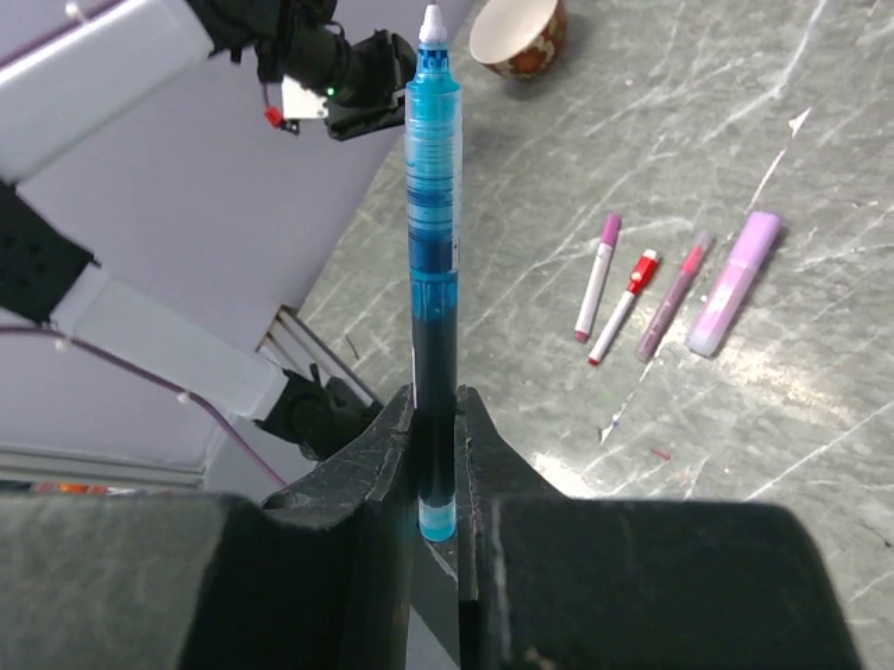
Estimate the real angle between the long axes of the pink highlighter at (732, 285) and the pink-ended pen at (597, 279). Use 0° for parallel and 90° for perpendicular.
15°
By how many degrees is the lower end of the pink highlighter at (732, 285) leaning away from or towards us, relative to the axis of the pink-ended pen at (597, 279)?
Away by 8°
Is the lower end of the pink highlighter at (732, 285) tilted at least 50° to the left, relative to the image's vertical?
Nope
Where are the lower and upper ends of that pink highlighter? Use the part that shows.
(697, 354) and (769, 212)
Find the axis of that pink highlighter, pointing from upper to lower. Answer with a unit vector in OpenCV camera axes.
x=-0.43, y=0.90, z=0.09
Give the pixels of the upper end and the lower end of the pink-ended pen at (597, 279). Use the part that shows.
(615, 214) and (579, 342)
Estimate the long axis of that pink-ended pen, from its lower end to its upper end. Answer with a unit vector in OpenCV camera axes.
x=0.31, y=-0.94, z=0.13
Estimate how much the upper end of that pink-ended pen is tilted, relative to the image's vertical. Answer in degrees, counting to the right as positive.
16
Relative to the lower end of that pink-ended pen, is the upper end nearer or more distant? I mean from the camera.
More distant
